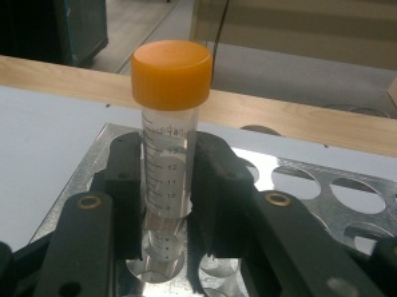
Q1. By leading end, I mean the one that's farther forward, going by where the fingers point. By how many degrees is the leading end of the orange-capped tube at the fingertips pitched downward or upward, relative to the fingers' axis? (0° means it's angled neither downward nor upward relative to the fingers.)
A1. 66 degrees downward.

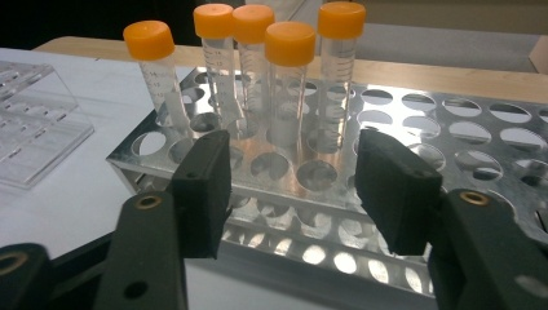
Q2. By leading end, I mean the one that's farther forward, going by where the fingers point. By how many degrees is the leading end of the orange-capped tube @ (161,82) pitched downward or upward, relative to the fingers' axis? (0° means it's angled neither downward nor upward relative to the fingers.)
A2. 59 degrees downward.

